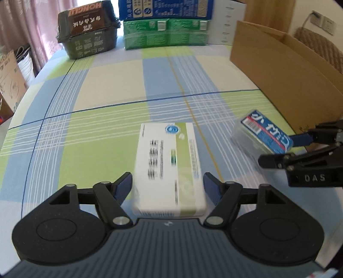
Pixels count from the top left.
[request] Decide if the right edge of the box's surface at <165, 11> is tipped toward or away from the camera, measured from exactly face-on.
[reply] away
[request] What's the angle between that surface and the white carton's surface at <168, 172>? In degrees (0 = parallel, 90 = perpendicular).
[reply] 85 degrees
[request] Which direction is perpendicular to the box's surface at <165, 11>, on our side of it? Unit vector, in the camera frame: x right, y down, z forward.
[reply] [0.21, 0.79, -0.58]
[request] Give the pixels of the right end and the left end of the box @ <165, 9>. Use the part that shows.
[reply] <212, 13> and <119, 12>
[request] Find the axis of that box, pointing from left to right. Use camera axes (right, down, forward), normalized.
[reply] [0.98, -0.13, 0.17]
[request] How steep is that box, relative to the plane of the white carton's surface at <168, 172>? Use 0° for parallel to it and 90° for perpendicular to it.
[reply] 1 degree
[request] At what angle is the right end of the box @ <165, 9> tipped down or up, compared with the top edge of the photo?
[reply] 0 degrees
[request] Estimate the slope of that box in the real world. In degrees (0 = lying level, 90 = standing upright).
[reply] 1 degree
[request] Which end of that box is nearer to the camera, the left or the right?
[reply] left
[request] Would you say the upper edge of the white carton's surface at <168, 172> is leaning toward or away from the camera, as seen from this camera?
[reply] away
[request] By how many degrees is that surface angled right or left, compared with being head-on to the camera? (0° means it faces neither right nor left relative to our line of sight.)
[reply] 0 degrees
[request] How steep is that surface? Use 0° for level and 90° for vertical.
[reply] 6 degrees
